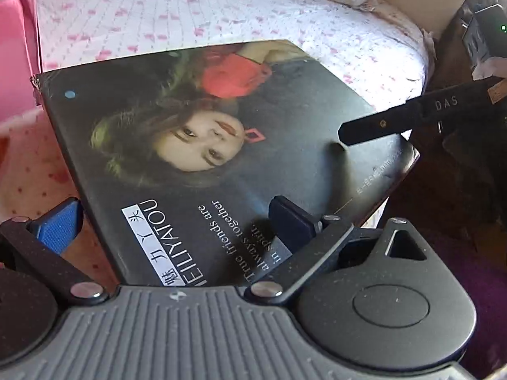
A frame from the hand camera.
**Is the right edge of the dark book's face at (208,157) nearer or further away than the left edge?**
further away

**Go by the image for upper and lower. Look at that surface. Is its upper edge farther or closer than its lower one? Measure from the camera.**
farther

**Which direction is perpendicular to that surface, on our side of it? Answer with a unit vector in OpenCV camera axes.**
x=0.35, y=-0.57, z=-0.74

